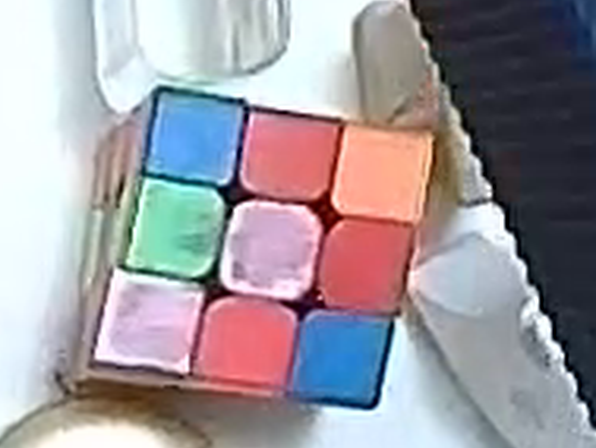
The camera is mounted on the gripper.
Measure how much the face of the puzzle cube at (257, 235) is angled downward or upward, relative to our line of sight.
upward by 4°

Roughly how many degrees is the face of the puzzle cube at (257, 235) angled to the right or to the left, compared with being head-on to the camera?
to the right by 12°

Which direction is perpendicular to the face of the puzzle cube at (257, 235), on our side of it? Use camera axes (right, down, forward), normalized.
[0.22, -0.07, -0.97]

